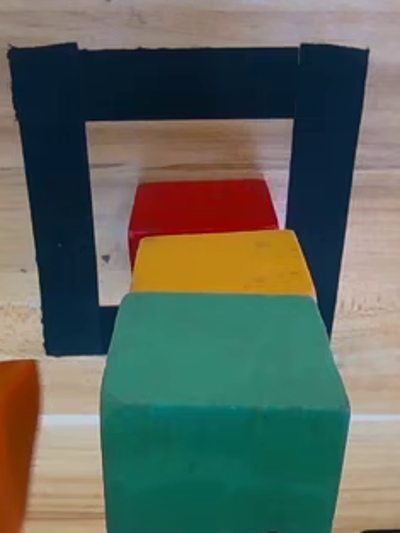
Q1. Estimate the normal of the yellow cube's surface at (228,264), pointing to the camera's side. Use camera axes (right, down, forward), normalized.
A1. [0.01, -0.92, -0.40]

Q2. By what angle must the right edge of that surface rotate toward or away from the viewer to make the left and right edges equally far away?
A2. turn it 4° toward the viewer

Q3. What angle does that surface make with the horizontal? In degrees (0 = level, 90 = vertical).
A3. 89°

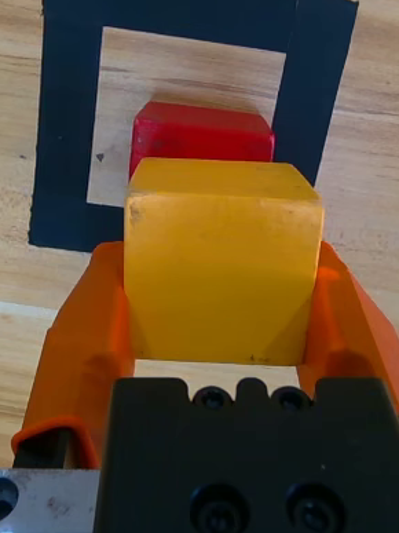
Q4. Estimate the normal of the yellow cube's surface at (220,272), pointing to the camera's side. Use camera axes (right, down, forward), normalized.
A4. [0.00, 0.40, -0.92]

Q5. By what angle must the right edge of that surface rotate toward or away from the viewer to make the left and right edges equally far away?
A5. turn it 3° toward the viewer

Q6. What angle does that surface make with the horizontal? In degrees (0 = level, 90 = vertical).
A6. 1°

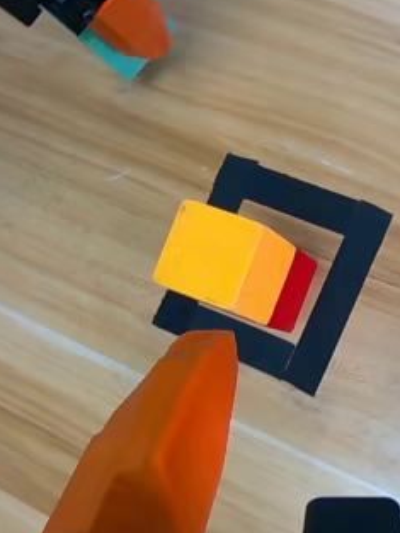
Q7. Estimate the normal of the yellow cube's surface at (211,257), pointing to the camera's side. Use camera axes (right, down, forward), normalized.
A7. [-0.46, -0.21, -0.86]

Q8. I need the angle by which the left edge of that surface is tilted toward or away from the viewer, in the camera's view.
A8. 27° away

